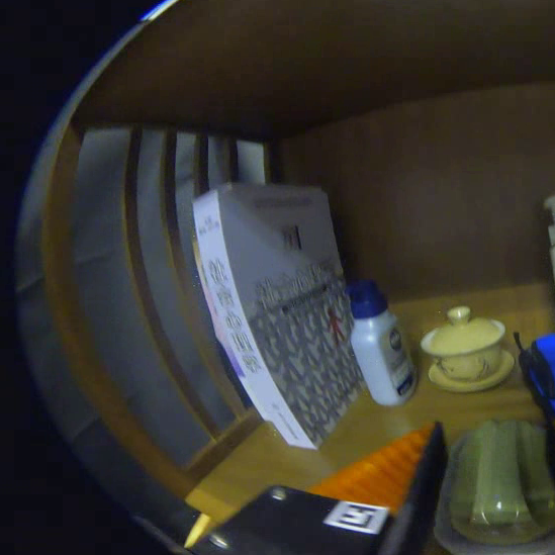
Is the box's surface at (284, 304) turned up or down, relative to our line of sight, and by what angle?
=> Up by 11°
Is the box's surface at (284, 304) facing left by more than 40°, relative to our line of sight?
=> No
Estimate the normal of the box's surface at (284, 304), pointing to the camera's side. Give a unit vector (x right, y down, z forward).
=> (0.73, -0.17, -0.66)
